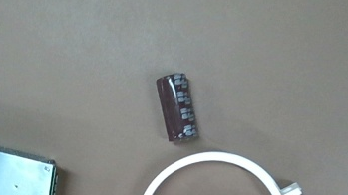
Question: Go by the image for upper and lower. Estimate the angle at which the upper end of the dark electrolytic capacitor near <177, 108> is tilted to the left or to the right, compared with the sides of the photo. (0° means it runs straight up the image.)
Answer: to the left by 10°

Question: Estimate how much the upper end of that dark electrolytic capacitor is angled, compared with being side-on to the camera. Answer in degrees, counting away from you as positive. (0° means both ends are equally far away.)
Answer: 4

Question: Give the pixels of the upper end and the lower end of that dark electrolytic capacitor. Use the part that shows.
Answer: <171, 74> and <183, 141>

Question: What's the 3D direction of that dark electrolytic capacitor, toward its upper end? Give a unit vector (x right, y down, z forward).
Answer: [-0.19, -0.98, 0.10]

